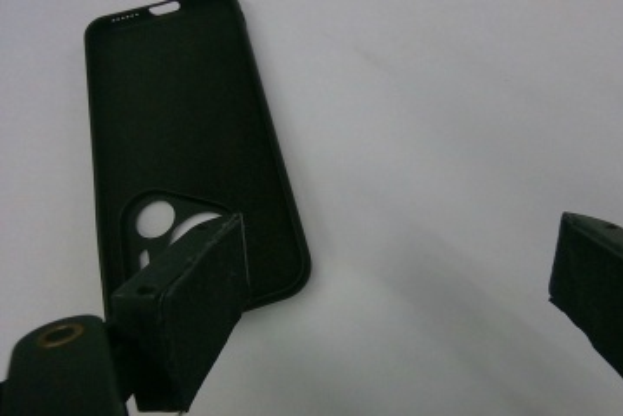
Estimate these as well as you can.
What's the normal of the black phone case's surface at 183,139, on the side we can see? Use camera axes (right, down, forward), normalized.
[-0.16, -0.32, -0.94]
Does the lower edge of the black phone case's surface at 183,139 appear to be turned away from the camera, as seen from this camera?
No.
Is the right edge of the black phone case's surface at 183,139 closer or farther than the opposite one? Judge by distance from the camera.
Closer.
